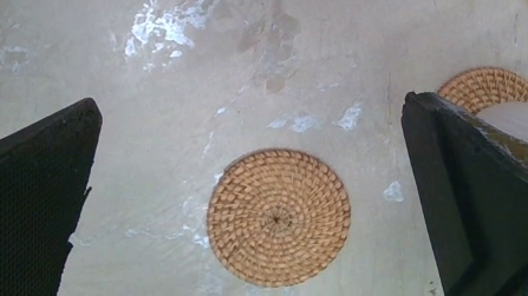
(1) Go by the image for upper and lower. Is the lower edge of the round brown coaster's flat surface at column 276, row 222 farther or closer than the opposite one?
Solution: Farther
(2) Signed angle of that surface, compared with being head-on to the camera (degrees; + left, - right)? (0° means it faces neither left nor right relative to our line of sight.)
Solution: -6
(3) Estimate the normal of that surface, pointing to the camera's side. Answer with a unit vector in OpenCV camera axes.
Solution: (0.06, 0.34, -0.94)
